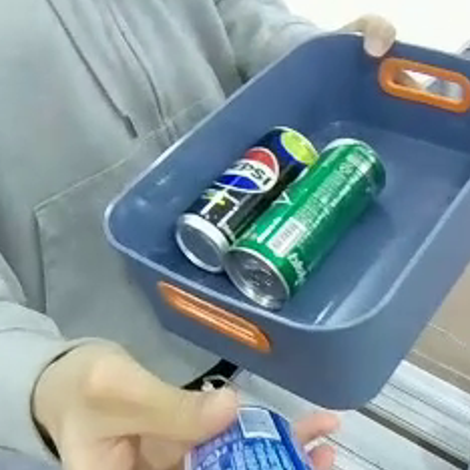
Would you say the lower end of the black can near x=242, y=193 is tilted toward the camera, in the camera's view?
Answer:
Yes.
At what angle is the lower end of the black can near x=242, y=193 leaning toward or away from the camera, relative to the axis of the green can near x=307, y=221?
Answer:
Toward the camera by 1 degree.
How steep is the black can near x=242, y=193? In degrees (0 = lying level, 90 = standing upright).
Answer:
3 degrees.
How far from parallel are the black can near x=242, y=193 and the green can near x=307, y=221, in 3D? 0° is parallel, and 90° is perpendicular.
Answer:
2 degrees.
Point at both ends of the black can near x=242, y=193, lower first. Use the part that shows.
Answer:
x=184, y=254 and x=302, y=133
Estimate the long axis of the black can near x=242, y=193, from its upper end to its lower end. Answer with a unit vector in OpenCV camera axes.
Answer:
(-0.58, 0.63, -0.53)
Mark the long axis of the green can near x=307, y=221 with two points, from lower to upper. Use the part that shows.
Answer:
x=244, y=295 and x=370, y=148
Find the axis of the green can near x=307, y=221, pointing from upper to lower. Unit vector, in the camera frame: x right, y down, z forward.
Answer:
(-0.57, 0.65, -0.50)
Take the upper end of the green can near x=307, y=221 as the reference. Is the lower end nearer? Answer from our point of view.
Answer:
Yes.
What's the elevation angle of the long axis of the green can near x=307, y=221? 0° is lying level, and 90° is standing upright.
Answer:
1 degree.
